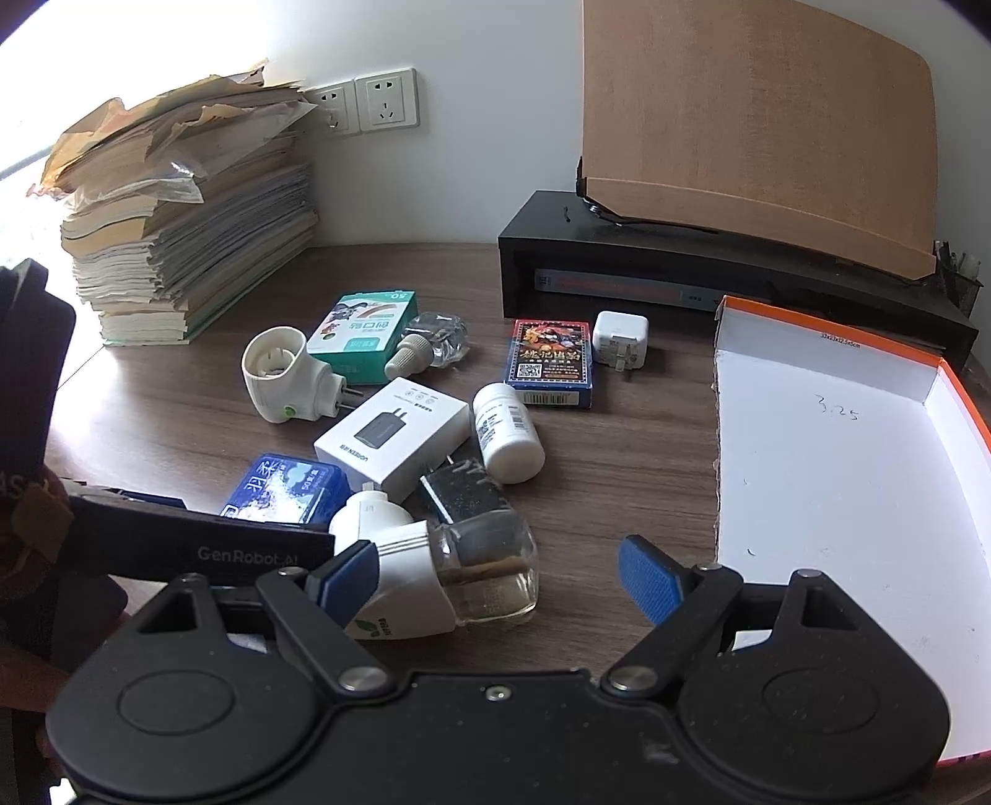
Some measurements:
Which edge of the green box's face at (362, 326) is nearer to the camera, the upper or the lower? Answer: the lower edge
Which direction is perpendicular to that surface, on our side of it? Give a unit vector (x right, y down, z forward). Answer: x=-0.04, y=-0.79, z=-0.62
